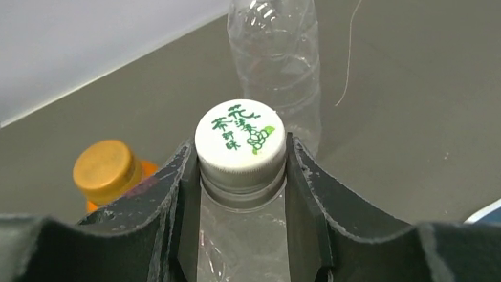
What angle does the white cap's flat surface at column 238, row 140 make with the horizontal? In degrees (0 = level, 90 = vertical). 5°
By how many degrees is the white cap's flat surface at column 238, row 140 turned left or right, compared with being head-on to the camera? 7° left
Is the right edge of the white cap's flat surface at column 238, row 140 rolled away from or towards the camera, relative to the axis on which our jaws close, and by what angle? 5° towards
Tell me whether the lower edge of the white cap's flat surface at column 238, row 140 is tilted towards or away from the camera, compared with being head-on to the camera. towards
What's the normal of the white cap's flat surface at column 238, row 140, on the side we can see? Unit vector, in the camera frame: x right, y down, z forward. x=-0.08, y=-0.57, z=-0.81
